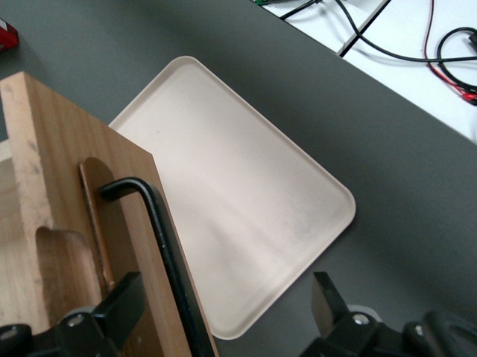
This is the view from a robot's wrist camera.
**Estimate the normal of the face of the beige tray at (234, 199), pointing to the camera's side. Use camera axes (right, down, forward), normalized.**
(-0.19, -0.20, -0.96)

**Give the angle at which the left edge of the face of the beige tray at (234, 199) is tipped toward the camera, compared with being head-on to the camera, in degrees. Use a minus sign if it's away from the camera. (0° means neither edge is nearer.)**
-12

